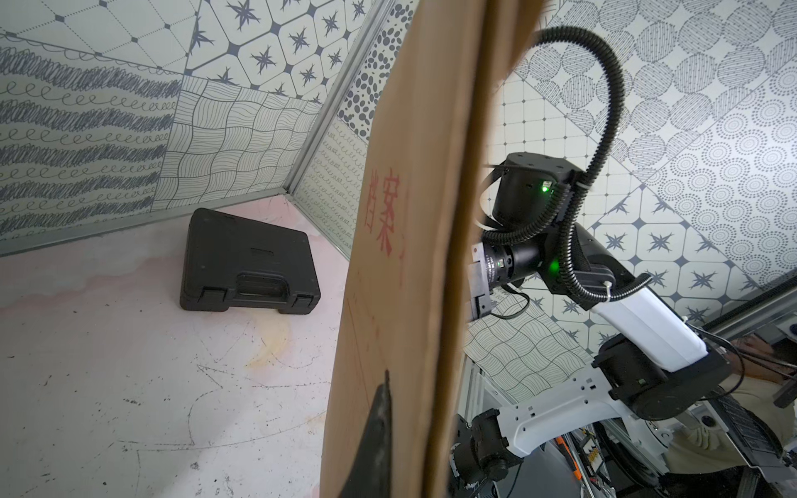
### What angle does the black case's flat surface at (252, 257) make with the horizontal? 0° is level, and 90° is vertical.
0 degrees

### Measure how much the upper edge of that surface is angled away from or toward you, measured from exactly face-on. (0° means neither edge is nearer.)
away by 43 degrees

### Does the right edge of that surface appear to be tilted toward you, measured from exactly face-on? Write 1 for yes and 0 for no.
0

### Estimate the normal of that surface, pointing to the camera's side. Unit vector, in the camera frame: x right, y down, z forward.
[0.59, -0.66, -0.46]

